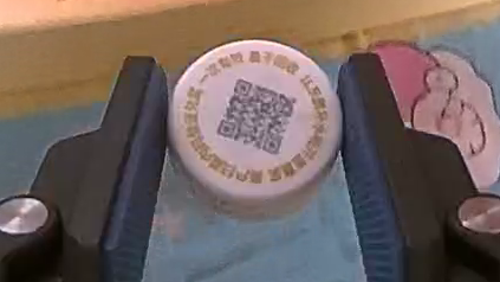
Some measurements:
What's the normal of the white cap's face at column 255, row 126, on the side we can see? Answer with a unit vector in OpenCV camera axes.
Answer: [0.04, -0.29, -0.96]
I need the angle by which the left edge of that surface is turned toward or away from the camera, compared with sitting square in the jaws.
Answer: Toward the camera by 2 degrees.
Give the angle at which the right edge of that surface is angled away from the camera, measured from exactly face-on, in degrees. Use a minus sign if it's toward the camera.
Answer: 3
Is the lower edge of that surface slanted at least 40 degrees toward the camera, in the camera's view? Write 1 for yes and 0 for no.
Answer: 0
